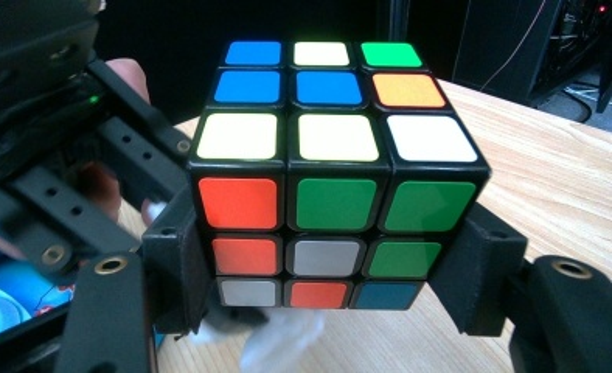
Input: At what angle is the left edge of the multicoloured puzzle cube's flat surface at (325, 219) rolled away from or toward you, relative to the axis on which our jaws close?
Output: 1° away from me
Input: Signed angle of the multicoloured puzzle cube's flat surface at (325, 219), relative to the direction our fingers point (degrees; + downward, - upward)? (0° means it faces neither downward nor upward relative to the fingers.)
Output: 26
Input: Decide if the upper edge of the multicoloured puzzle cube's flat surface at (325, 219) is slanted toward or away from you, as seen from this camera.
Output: Toward me
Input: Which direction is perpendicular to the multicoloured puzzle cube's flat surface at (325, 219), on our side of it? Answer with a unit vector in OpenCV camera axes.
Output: [0.04, 0.69, -0.72]
